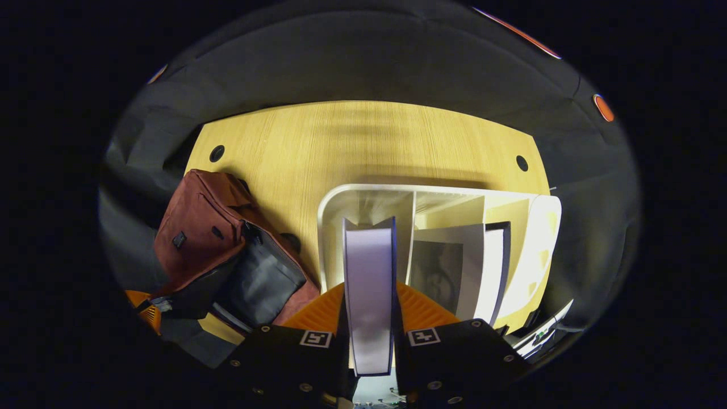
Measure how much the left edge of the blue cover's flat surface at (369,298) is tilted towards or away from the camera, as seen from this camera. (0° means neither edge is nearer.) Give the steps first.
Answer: Normal (right, down, forward): (0.03, -0.20, -0.98)
Result: 4 degrees towards.
